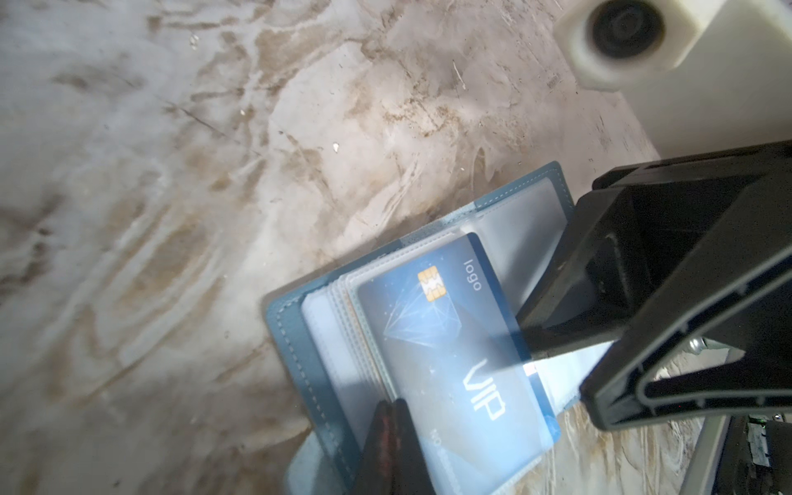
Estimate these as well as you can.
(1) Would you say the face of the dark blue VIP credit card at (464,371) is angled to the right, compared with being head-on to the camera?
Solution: Yes
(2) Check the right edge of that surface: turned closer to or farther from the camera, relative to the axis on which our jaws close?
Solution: Farther
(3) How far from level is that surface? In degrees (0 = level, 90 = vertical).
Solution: 16 degrees
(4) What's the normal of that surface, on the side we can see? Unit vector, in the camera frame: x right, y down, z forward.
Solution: (0.28, -0.17, -0.95)
